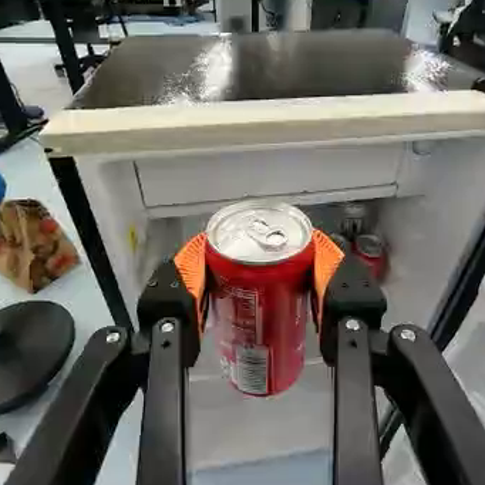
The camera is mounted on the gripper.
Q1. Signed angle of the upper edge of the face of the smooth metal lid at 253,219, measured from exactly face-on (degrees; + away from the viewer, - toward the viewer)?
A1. 51

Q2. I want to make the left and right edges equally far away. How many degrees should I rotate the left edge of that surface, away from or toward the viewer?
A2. 0 deg

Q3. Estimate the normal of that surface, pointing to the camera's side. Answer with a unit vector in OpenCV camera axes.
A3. [-0.02, -0.74, -0.68]

